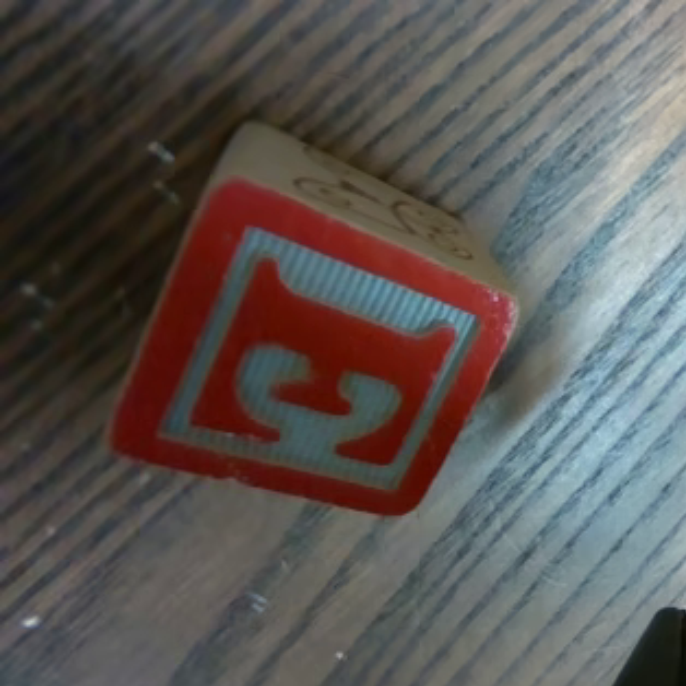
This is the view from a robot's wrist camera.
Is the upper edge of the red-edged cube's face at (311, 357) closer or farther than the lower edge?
closer
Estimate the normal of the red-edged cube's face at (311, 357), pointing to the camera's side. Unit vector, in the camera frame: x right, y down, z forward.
(0.01, 0.39, -0.92)
